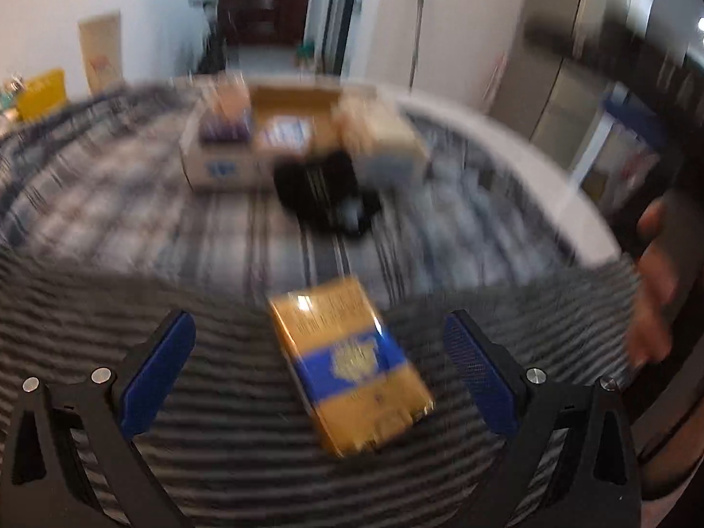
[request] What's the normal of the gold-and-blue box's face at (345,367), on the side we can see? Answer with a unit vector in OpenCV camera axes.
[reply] (0.20, -0.61, -0.77)
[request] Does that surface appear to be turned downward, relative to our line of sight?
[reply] nope
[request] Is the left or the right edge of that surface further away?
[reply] right
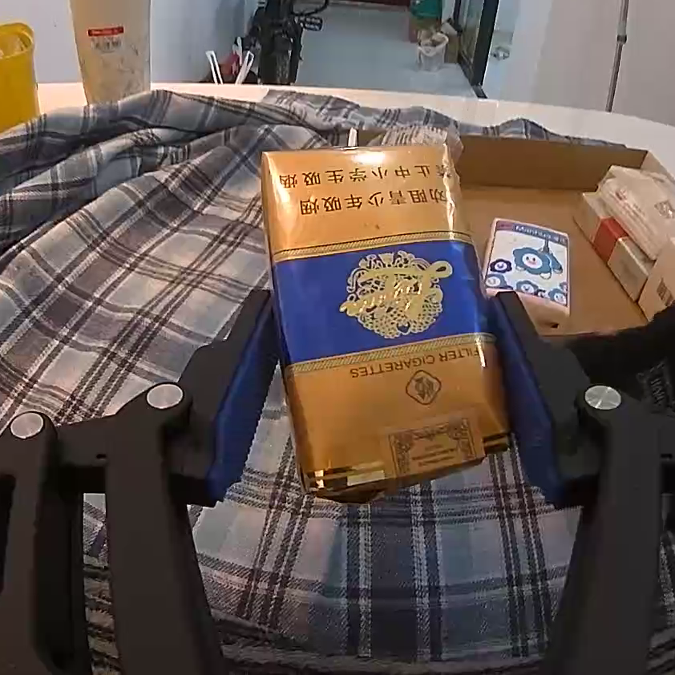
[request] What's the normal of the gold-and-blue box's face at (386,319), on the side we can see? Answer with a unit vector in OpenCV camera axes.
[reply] (0.01, -0.22, -0.97)
